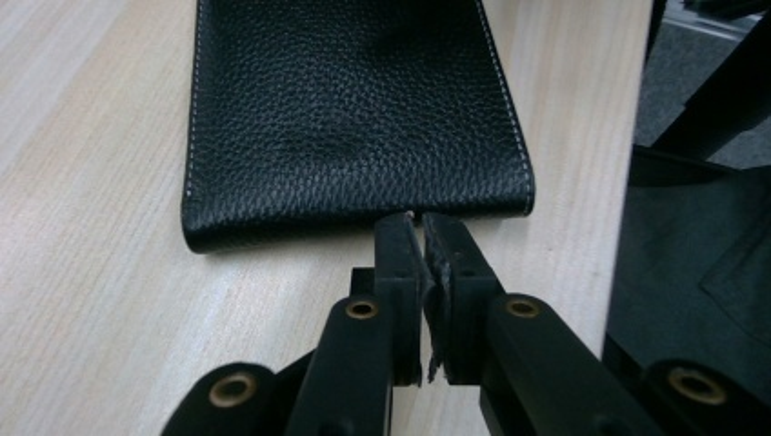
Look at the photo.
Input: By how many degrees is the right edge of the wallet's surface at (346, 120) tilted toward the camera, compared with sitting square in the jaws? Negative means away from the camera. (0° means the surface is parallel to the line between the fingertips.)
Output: -1
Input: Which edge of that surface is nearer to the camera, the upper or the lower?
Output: lower
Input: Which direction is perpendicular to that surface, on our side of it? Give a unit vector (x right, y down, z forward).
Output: (0.02, -0.38, -0.93)
